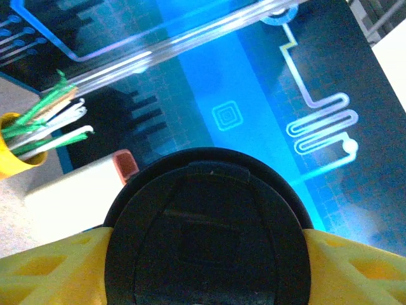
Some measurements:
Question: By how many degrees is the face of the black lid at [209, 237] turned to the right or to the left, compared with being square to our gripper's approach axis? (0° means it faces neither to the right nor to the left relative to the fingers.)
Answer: left by 3°

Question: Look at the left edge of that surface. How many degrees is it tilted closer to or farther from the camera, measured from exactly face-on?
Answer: farther by 2°

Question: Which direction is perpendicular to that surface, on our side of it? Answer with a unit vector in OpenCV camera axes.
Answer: (-0.06, -0.19, -0.98)

